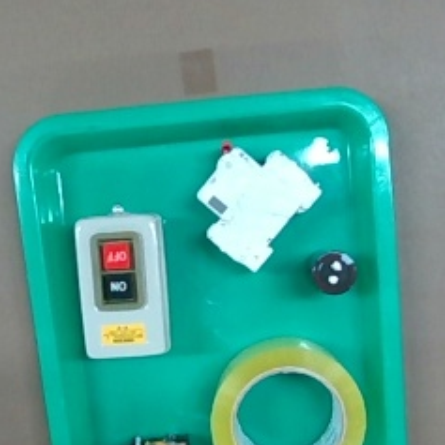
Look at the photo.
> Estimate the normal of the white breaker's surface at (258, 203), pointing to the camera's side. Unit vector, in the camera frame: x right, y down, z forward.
x=0.02, y=-0.02, z=-1.00
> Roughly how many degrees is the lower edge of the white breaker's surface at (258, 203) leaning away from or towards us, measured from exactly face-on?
2 degrees towards
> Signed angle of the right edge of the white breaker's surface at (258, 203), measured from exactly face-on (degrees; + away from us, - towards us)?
4
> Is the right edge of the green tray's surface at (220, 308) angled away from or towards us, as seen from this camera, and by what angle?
0 degrees
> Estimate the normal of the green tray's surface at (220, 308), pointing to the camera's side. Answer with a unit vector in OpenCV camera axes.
x=0.00, y=0.00, z=-1.00
